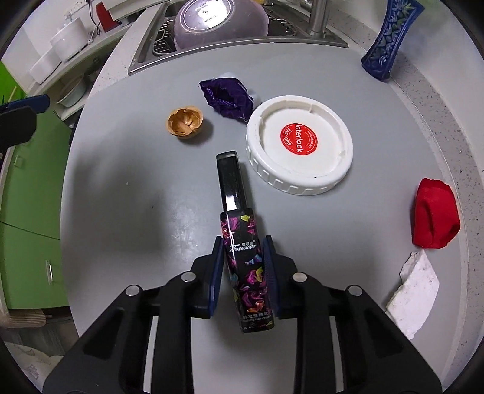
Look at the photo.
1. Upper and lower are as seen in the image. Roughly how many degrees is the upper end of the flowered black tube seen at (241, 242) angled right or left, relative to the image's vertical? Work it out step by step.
Ends: upper (226, 152); lower (257, 332)
Result: Left by 10 degrees.
